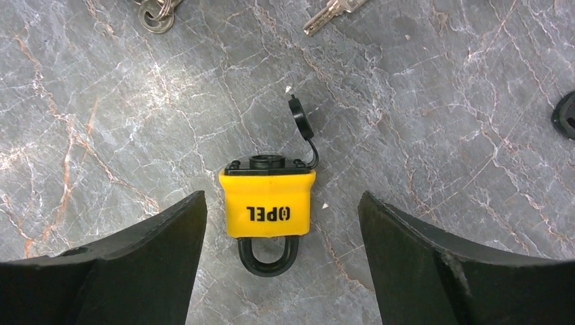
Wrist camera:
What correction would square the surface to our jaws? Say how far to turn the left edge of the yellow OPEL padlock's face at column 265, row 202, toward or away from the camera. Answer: turn it 4° away from the camera
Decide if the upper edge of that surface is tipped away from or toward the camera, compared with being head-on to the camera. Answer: toward
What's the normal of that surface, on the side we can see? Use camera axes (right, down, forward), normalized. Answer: [0.07, 0.15, -0.99]
